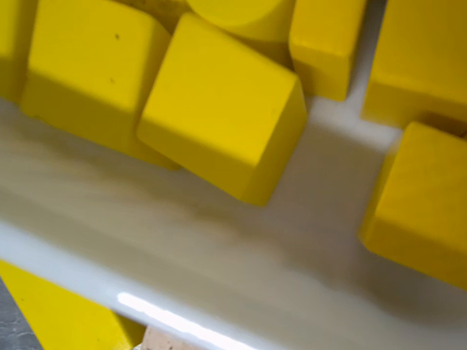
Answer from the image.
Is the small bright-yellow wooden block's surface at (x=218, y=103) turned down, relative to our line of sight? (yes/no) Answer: No.
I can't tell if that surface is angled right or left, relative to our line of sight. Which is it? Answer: Left.
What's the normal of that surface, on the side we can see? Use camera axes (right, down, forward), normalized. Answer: (-0.29, -0.17, -0.94)
